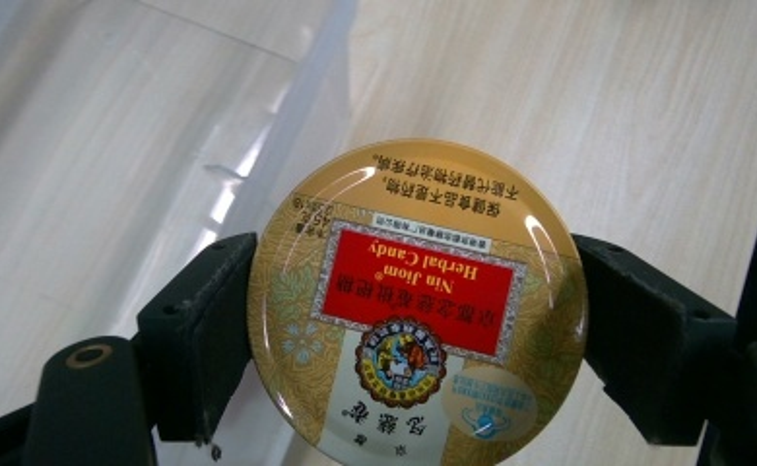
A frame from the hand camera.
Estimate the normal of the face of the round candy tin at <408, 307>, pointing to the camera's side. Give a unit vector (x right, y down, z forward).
x=-0.01, y=-0.08, z=-1.00
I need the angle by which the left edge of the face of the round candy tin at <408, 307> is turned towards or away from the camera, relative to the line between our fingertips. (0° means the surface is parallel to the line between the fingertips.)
away by 1 degree
